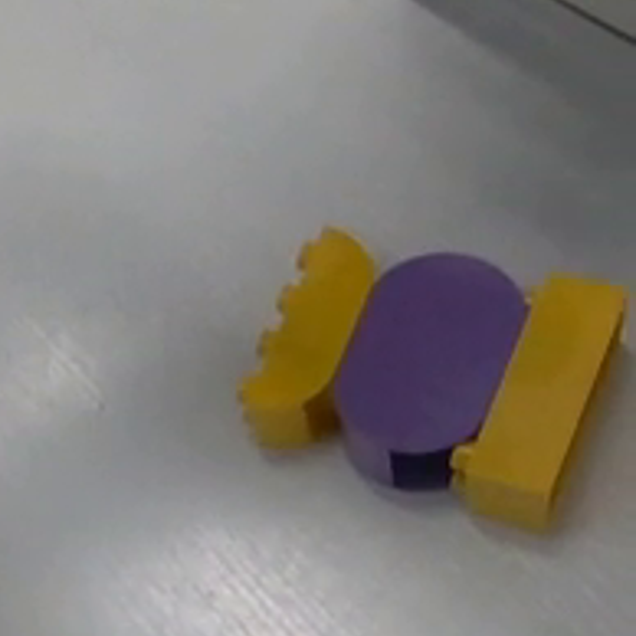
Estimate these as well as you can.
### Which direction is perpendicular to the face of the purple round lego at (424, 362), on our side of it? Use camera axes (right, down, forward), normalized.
[-0.08, -0.45, -0.89]

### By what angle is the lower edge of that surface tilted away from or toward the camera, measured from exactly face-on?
Toward the camera by 25°.

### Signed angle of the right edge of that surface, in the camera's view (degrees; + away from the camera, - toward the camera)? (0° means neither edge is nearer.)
-1

